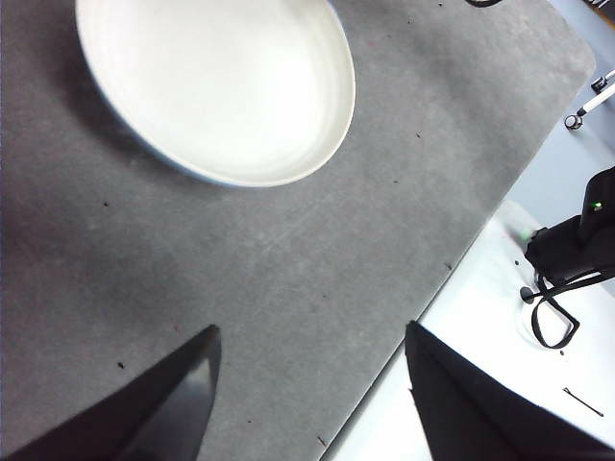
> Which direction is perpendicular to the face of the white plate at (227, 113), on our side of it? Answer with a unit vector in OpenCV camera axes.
(0.39, -0.09, -0.92)
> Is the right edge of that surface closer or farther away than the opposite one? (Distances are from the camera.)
farther away
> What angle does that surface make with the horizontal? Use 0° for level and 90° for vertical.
17 degrees
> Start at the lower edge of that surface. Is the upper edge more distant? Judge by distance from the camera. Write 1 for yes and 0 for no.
1
